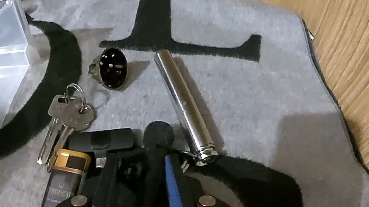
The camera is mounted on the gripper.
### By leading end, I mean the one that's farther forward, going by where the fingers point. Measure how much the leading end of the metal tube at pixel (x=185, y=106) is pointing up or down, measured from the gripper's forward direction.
Up by 38°.

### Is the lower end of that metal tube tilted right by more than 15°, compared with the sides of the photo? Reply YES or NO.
YES

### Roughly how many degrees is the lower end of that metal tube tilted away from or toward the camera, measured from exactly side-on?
Toward the camera by 36°.

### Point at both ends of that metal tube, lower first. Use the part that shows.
(x=208, y=163) and (x=160, y=50)

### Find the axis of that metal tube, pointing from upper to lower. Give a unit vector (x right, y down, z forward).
[0.33, 0.76, -0.55]

